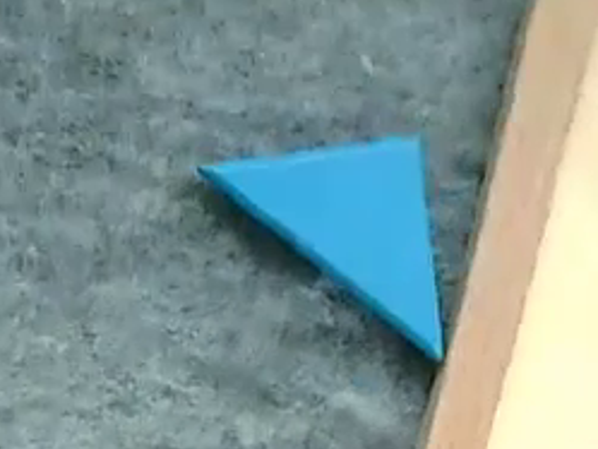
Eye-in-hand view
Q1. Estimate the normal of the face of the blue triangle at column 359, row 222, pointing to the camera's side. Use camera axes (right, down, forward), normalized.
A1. x=0.03, y=-0.13, z=-0.99

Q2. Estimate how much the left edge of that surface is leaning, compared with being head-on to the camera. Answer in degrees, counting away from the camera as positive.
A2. -5

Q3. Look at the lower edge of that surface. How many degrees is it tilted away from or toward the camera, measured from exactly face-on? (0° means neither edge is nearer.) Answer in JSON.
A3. {"direction": "toward", "degrees": 8}

